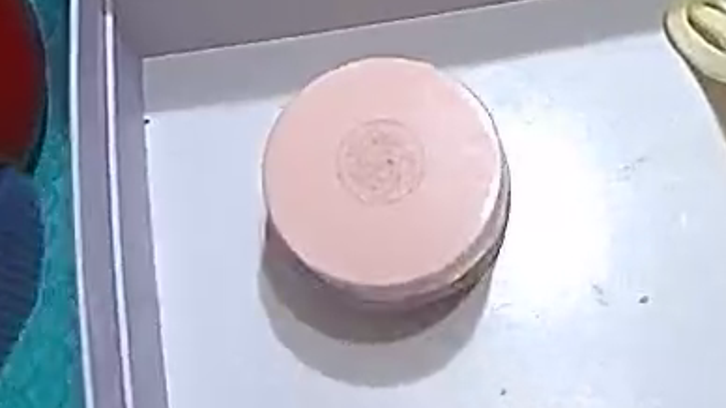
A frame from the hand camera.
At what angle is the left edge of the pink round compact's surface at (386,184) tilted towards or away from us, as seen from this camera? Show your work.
Normal (right, down, forward): [-0.13, -0.25, -0.96]
Result: away by 7 degrees
